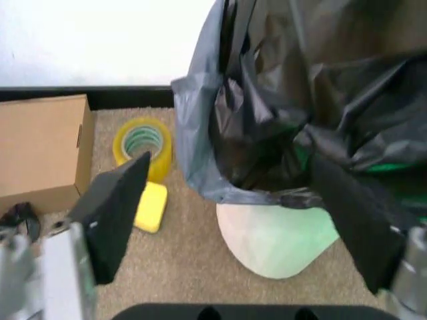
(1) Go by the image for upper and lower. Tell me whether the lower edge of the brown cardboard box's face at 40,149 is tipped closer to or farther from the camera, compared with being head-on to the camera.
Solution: closer
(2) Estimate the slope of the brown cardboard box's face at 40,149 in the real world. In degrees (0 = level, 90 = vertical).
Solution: 87 deg
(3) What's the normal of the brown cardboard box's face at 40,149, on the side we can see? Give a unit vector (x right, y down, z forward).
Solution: [0.15, -0.61, -0.78]
